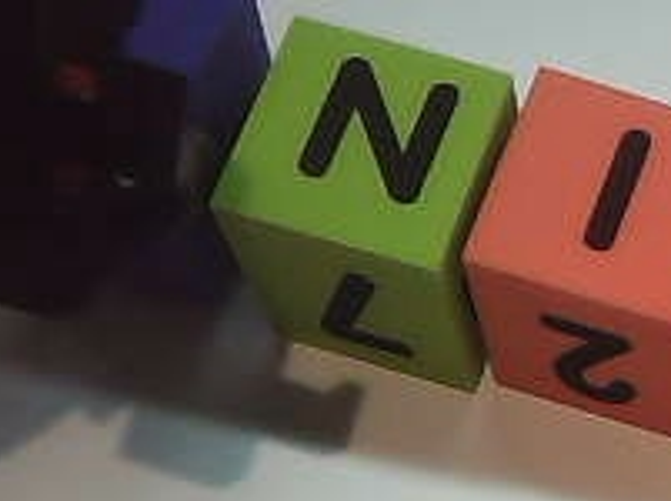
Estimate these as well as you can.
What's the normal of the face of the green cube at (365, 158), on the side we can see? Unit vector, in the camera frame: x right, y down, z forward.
(-0.19, -0.55, -0.81)
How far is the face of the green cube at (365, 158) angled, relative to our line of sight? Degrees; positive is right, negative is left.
-12
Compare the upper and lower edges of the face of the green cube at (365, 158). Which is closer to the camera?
Lower
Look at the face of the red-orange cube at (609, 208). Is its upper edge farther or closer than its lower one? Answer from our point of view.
Farther
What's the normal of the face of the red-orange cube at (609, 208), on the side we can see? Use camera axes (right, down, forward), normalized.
(-0.18, -0.54, -0.82)
